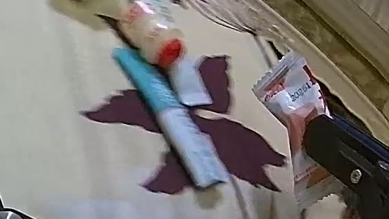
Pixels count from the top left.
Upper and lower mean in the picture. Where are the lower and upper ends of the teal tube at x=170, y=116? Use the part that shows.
x=217, y=190 and x=119, y=44

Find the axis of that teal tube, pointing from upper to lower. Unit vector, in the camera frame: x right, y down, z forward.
[0.58, 0.73, -0.37]

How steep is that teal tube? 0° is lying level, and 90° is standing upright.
6°

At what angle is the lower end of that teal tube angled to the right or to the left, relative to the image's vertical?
to the right by 34°

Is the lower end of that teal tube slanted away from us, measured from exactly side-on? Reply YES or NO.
NO

